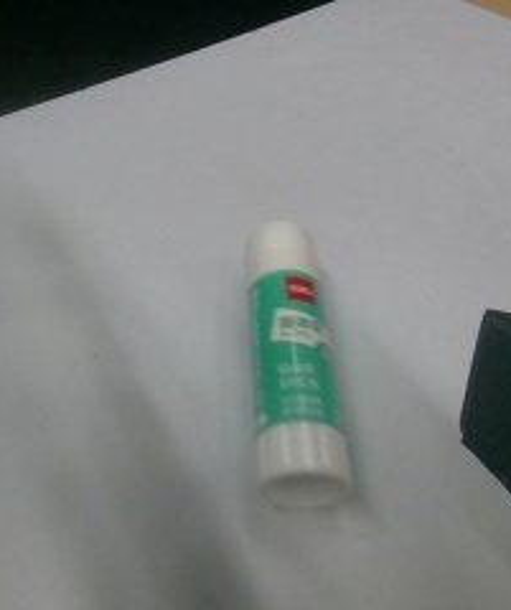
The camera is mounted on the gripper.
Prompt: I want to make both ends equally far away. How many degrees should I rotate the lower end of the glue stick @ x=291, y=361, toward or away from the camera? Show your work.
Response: Ends: lower x=306, y=507; upper x=277, y=222
Axis, upper to lower (right, down, forward): (0.04, 0.76, -0.64)
Result: Turn it away from the camera by 37°.

